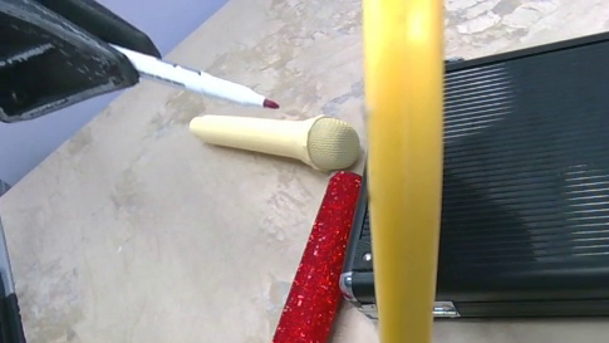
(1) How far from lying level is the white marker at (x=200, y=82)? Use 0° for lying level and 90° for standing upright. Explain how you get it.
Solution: Ends: right (x=278, y=107); left (x=111, y=54)
Axis, left to right (right, down, forward): x=0.89, y=0.27, z=-0.36
Up: x=-0.50, y=-0.61, z=-0.62
Result: 23°
